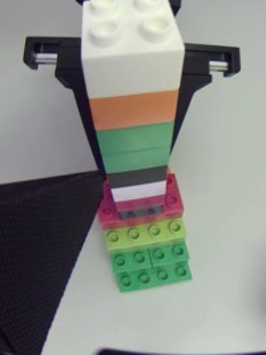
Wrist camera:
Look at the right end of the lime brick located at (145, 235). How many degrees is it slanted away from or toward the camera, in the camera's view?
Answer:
6 deg toward
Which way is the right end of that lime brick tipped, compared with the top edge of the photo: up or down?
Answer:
Up
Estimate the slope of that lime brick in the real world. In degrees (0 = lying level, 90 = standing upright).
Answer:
6 deg
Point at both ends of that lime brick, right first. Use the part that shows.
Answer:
(184, 227) and (105, 241)
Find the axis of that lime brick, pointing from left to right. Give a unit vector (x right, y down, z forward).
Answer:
x=0.98, y=-0.19, z=-0.09
